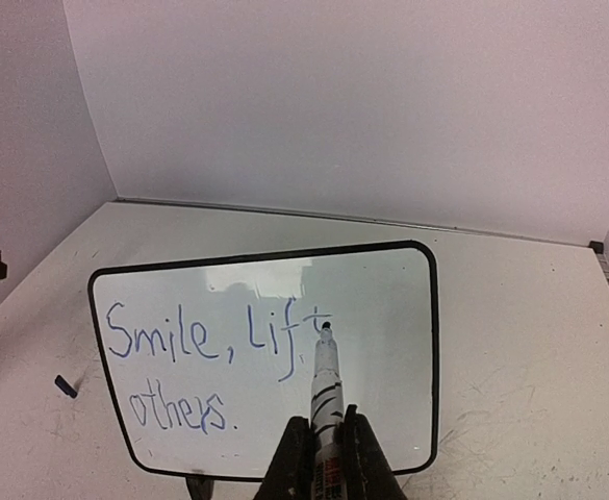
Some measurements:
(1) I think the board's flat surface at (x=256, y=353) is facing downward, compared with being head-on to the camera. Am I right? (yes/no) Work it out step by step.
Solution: Normal (right, down, forward): [-0.08, 0.08, -0.99]
Result: Yes
